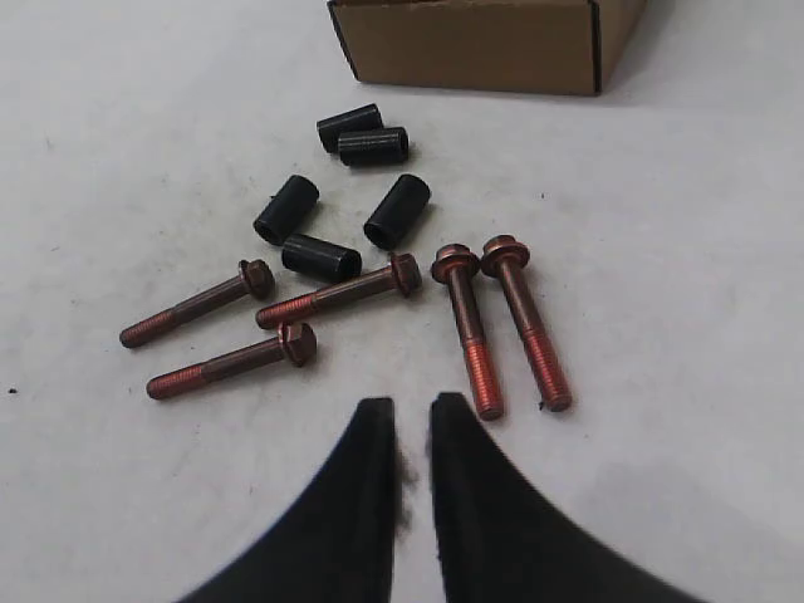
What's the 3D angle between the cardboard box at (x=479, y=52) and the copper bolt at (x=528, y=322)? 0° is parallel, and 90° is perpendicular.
51°
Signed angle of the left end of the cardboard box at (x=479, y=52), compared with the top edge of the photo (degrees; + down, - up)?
-1
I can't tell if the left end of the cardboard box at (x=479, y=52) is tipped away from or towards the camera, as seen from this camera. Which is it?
away
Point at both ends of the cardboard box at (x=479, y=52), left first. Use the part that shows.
(x=329, y=48) and (x=638, y=55)
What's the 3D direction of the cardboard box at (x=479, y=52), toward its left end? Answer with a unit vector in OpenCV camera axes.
x=-0.83, y=-0.23, z=0.50
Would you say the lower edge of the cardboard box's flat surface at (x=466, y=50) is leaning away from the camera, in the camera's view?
yes
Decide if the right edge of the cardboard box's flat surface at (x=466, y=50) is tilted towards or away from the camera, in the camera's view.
towards
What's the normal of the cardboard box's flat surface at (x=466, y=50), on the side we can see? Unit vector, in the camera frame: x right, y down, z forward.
x=-0.49, y=0.75, z=-0.45
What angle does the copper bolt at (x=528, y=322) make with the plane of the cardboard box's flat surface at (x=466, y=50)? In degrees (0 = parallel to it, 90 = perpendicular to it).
50°
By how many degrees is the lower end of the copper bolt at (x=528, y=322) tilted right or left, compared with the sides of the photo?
right by 21°
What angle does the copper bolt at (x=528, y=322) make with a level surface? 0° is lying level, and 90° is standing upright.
3°
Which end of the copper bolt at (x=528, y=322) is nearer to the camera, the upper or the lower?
lower
